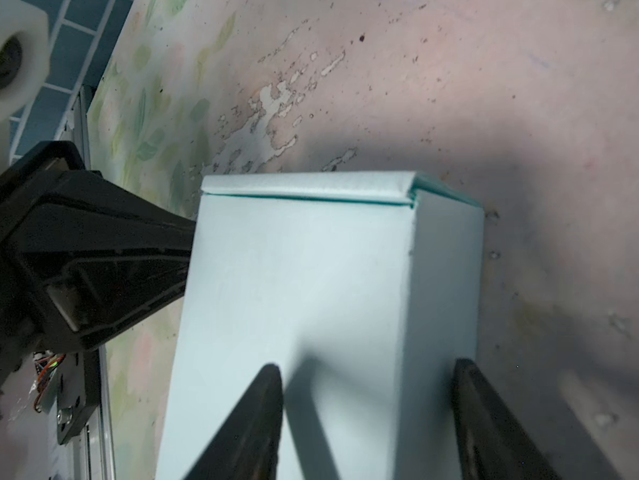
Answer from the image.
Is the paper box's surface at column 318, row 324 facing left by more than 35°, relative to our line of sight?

Yes

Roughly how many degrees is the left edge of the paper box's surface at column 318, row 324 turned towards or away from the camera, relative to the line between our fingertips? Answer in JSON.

{"direction": "away", "degrees": 39}

